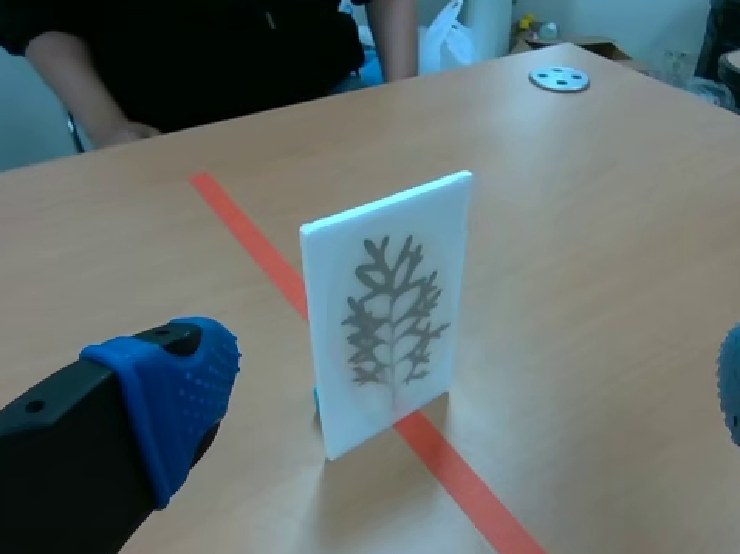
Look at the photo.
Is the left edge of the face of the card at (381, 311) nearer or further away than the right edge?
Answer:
Nearer
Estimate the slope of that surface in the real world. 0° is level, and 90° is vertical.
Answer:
88°
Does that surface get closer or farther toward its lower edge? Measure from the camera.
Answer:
Farther
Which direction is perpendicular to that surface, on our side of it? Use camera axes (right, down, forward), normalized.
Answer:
[0.54, 0.49, -0.68]
